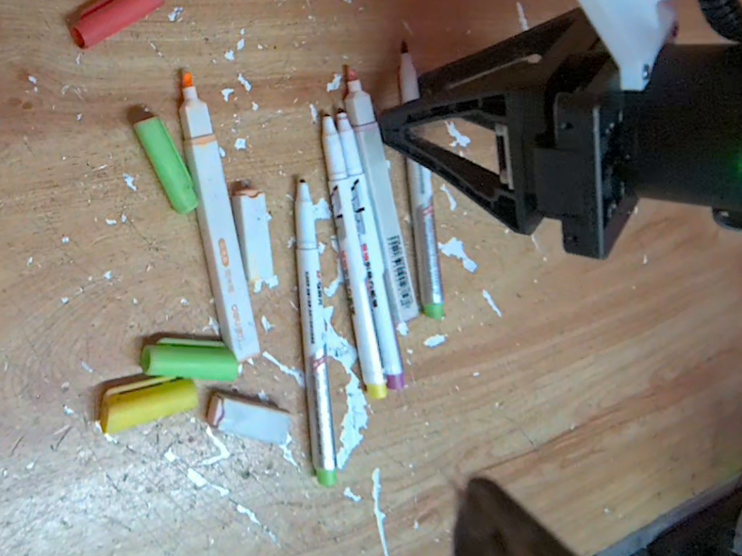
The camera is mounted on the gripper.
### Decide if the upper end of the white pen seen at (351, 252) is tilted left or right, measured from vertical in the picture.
Left.

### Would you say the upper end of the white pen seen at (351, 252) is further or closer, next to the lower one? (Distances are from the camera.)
Closer.

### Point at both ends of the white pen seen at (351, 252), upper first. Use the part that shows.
(326, 115) and (377, 399)

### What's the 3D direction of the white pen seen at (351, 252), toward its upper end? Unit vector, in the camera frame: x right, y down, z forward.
x=-0.15, y=-0.97, z=-0.20

